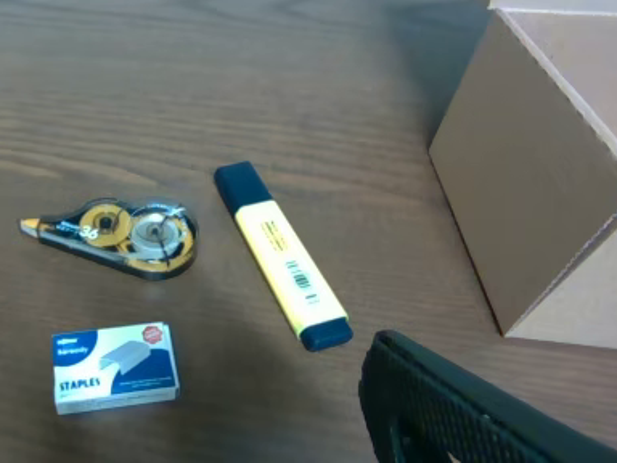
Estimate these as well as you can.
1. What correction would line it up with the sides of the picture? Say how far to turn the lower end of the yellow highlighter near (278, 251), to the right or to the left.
turn it 30 deg left
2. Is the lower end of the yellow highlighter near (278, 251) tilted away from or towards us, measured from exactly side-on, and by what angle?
31 deg towards
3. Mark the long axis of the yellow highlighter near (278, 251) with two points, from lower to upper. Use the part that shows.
(333, 347) and (228, 162)
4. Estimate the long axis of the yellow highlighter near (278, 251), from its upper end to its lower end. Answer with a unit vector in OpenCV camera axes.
[0.44, 0.74, -0.51]
